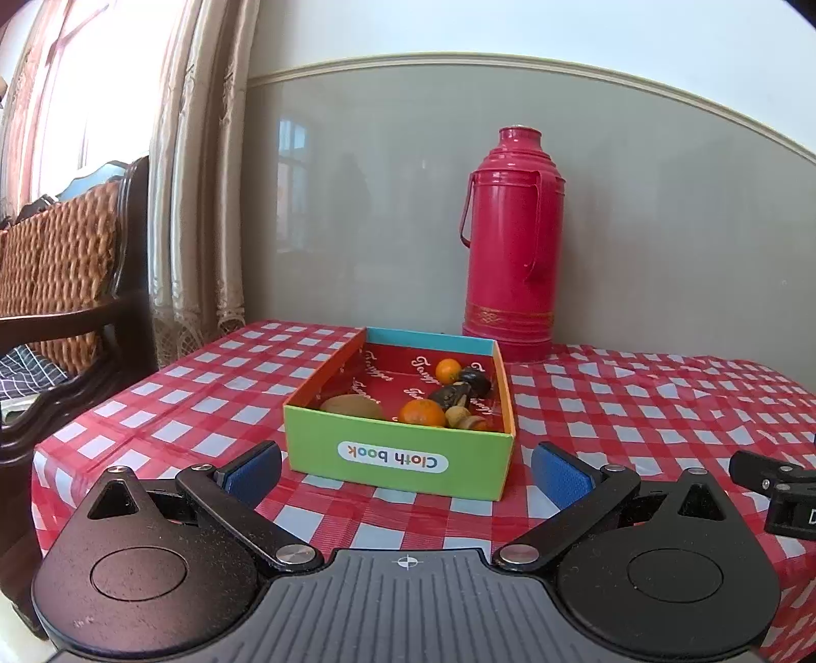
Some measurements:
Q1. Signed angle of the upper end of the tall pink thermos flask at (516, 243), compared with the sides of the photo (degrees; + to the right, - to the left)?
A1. 1

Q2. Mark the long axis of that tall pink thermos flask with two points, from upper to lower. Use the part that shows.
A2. (514, 126) and (510, 361)

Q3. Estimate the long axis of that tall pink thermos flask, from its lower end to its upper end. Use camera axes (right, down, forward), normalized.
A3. [-0.01, -0.97, -0.24]

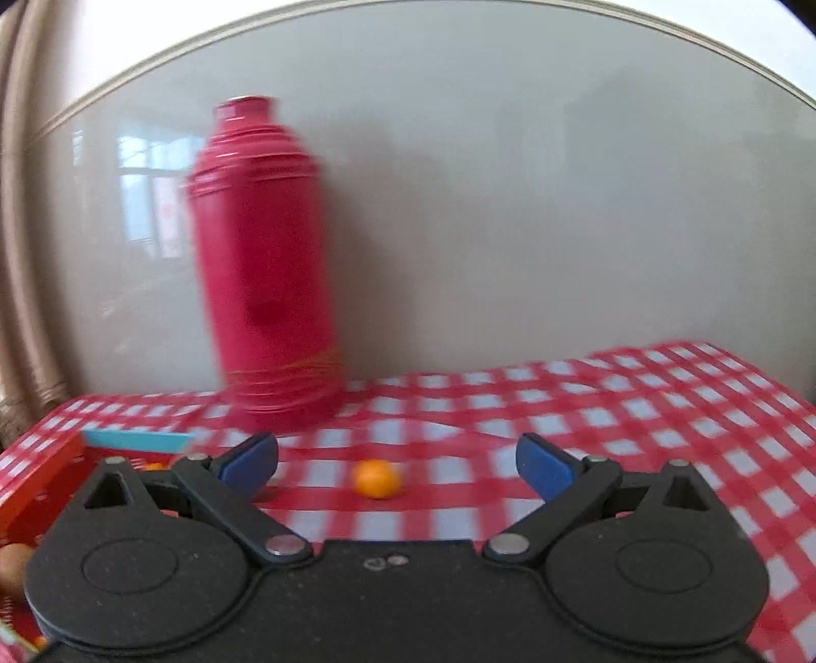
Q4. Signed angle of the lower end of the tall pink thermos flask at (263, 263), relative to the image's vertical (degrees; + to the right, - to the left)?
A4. 10

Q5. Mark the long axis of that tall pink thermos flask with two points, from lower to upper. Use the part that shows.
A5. (300, 430) and (242, 96)

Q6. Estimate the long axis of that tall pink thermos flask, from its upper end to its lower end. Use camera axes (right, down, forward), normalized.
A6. [0.11, 0.95, 0.31]

